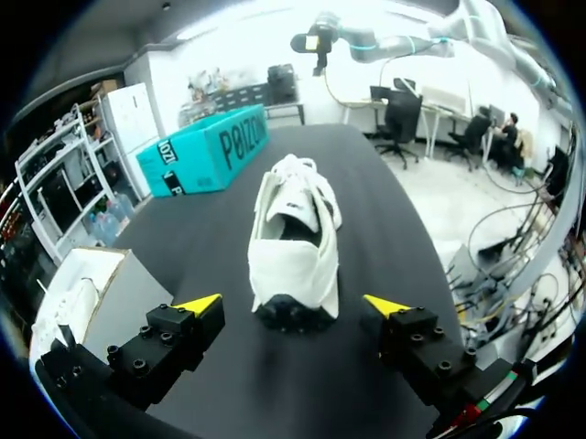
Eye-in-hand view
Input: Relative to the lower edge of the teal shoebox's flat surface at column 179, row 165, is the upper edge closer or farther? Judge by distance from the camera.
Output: closer
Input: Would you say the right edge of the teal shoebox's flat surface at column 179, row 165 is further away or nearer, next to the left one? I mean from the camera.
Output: nearer
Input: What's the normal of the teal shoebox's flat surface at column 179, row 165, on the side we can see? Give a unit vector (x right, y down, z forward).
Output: (-0.15, 0.65, -0.74)
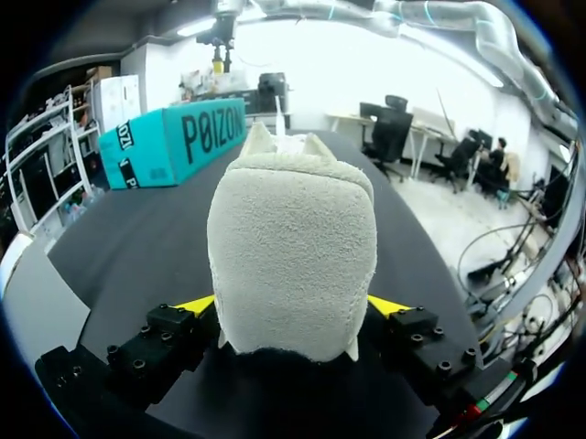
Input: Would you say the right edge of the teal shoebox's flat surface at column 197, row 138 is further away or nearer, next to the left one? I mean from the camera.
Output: further away
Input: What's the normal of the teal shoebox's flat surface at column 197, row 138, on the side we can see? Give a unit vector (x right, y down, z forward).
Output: (0.99, 0.08, -0.13)
